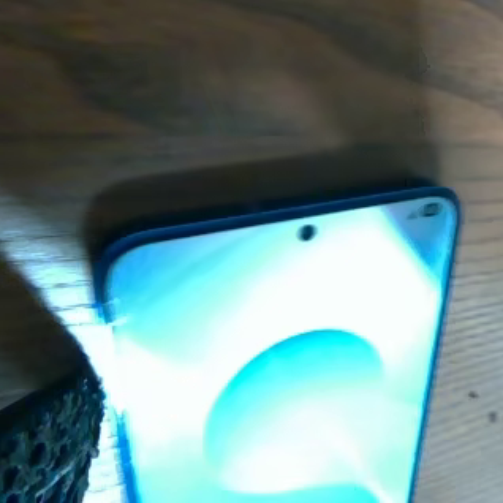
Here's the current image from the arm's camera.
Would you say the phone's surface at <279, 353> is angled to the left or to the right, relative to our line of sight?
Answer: To the right.
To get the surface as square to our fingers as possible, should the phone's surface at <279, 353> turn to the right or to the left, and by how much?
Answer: Turn it to the left by 26°.
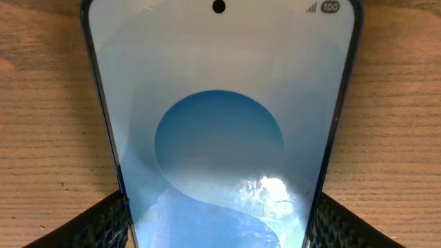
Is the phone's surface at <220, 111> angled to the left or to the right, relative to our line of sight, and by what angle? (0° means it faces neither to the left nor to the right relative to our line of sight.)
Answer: To the left by 2°.
